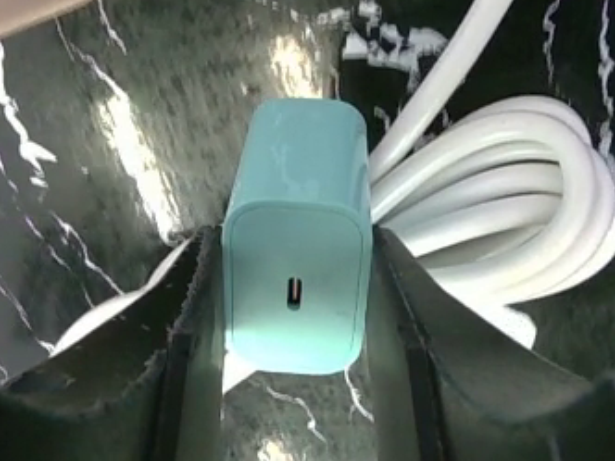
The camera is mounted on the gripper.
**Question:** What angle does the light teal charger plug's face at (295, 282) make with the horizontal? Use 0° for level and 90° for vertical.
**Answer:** 15°

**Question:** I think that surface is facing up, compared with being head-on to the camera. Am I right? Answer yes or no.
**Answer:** No

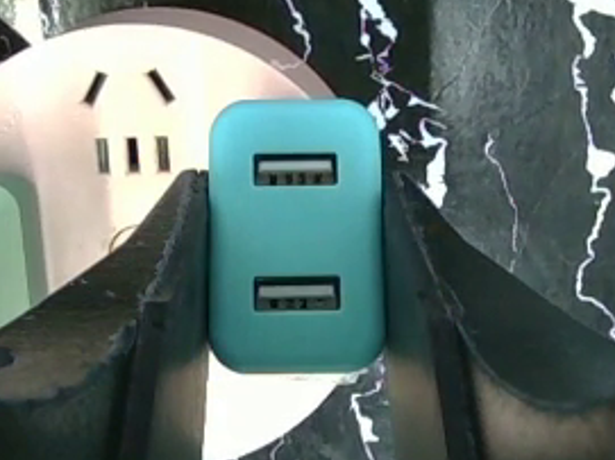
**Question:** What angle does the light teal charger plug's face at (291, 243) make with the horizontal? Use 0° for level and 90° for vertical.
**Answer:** 21°

